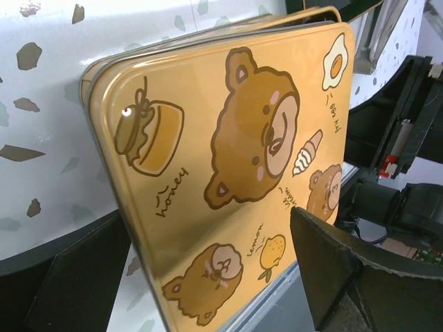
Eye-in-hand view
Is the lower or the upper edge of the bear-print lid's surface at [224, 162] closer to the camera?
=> upper
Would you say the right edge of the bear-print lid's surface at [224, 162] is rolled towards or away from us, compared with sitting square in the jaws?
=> away
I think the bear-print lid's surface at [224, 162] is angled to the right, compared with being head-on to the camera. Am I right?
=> yes
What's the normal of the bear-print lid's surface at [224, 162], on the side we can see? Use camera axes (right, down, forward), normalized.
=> (0.64, 0.30, -0.70)
